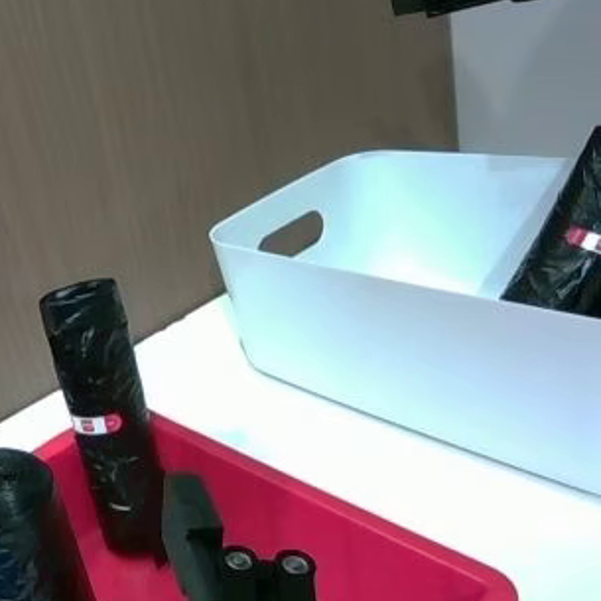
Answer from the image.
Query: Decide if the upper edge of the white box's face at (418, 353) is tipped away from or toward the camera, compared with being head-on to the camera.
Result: toward
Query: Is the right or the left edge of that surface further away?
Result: left
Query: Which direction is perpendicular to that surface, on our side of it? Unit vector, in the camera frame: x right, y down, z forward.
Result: [-0.63, 0.48, -0.60]
